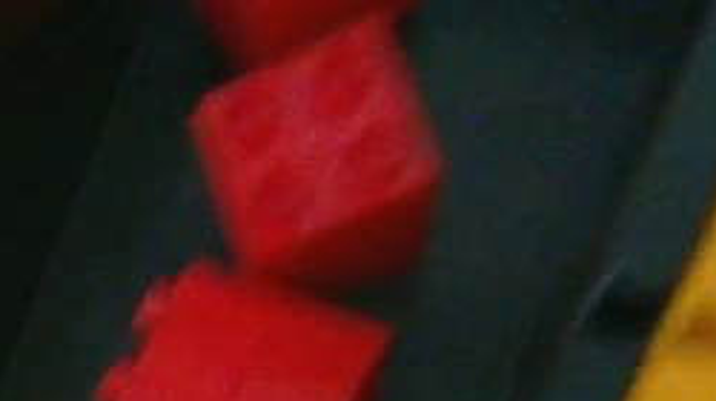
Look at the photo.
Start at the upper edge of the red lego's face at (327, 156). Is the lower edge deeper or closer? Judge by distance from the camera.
Closer
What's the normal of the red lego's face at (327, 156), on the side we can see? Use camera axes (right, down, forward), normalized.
[0.09, -0.35, -0.93]
